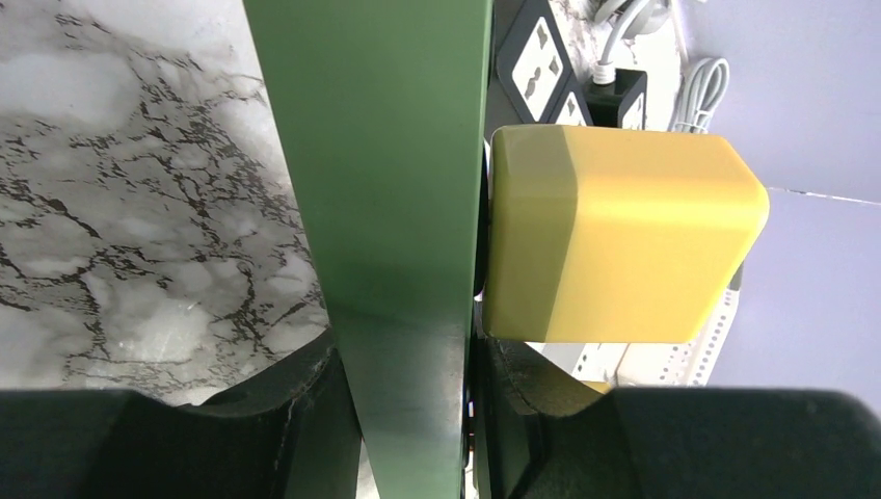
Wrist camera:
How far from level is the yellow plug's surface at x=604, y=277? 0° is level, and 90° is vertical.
55 degrees

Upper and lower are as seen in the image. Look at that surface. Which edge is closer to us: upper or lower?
upper

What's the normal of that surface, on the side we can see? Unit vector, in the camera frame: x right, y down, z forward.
x=-0.05, y=0.65, z=-0.76

